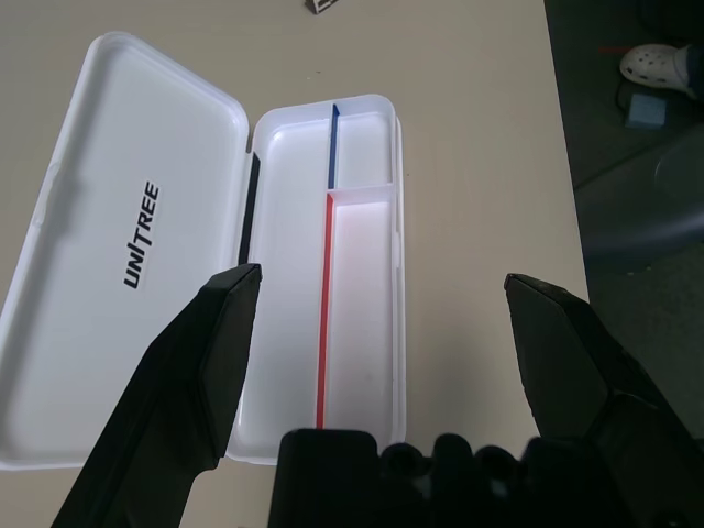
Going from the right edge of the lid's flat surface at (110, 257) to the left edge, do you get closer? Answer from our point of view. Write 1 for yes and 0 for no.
1

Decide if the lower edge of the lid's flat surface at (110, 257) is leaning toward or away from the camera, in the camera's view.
Toward.

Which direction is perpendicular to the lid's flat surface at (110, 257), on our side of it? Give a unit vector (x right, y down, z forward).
[0.78, -0.21, -0.60]

